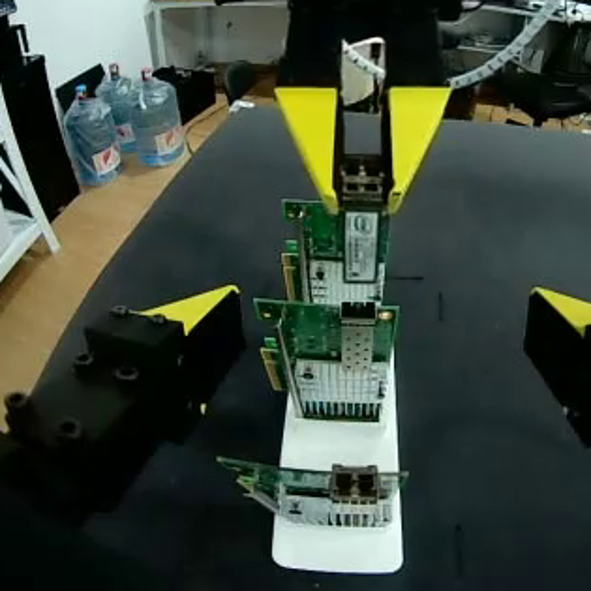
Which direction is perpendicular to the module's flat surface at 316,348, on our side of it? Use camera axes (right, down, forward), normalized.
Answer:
(-0.17, 0.72, -0.67)
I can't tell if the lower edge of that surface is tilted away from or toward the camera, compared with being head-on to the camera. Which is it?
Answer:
Away from the camera
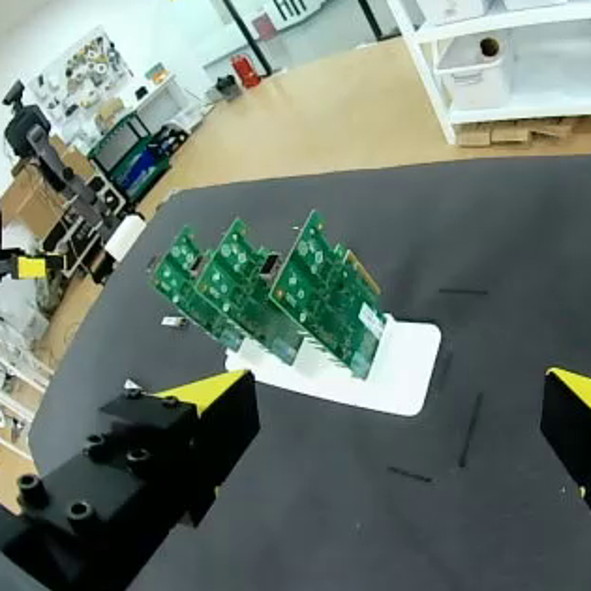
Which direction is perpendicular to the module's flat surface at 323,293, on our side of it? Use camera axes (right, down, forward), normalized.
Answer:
(0.75, 0.11, -0.66)
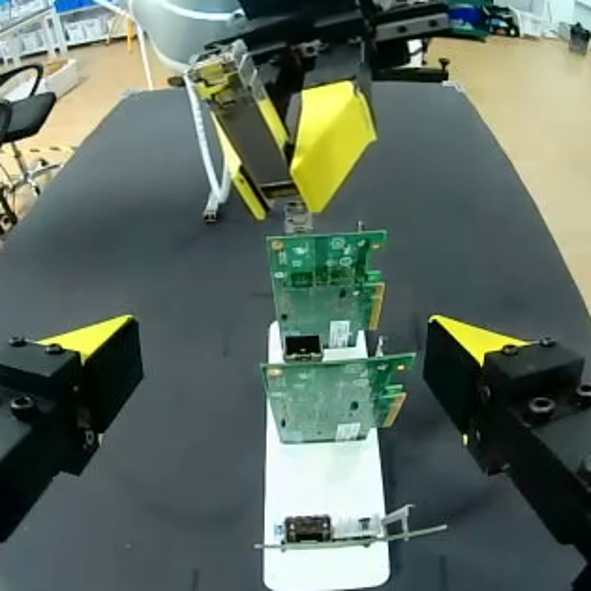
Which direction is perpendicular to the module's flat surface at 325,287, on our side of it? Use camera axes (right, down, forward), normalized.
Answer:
(0.01, 0.78, -0.62)
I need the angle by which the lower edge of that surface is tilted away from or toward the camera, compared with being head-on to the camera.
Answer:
50° away from the camera
